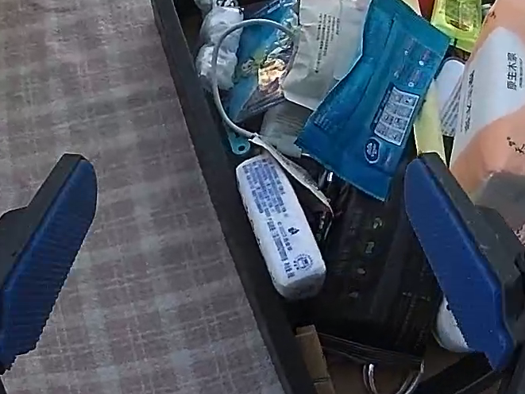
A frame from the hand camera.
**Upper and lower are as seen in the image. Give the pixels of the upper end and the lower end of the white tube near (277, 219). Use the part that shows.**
(252, 138) and (302, 299)

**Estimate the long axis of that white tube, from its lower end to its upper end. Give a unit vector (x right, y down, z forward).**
x=-0.26, y=-0.89, z=0.39

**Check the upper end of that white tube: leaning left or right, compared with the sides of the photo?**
left

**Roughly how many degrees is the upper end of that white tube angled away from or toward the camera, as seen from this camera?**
20 degrees away from the camera

